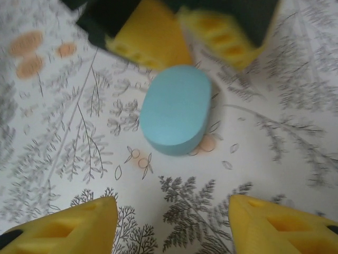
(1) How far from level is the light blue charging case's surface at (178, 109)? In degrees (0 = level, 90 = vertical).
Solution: 5 degrees
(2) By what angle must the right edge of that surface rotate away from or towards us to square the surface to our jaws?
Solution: turn it 5 degrees away from us
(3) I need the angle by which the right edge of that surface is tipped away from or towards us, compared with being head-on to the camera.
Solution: 4 degrees towards
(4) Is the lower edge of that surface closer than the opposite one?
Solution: yes
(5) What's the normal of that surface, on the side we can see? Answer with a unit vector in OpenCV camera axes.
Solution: [-0.09, -0.42, -0.90]
